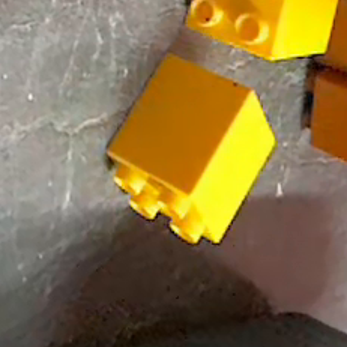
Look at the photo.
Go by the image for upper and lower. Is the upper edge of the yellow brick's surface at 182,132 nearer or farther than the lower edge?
farther

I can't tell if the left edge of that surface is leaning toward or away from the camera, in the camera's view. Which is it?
away

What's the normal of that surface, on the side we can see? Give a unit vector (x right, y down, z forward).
[-0.25, -0.35, -0.90]

